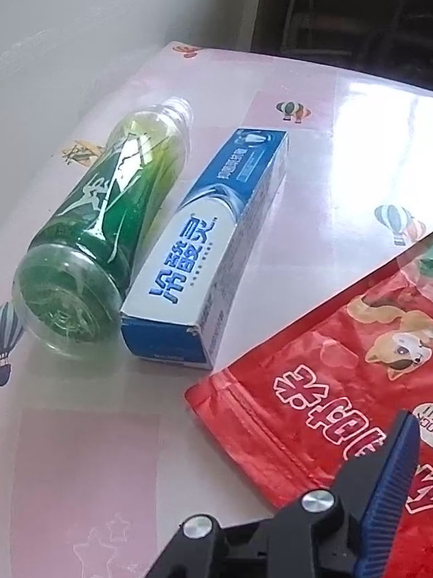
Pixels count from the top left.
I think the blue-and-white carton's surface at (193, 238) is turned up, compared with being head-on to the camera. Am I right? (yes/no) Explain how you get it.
Normal (right, down, forward): [-0.12, -0.70, -0.71]
Result: Yes
